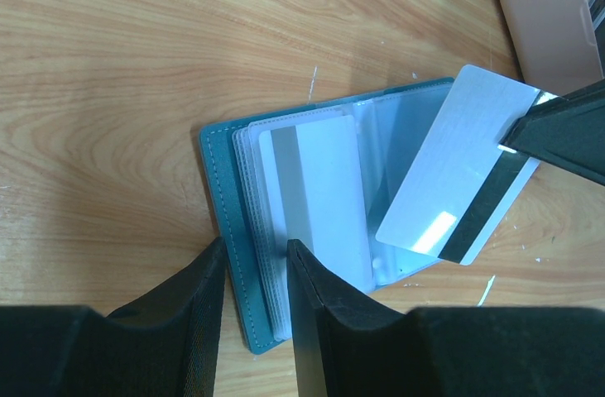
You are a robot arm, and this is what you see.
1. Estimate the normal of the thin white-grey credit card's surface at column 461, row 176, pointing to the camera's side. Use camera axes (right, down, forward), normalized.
(0.02, 0.39, -0.92)
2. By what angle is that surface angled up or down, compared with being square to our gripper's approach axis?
27° up.
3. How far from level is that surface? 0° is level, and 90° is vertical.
36°.
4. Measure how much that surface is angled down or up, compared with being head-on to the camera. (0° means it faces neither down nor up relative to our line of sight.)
21° down.
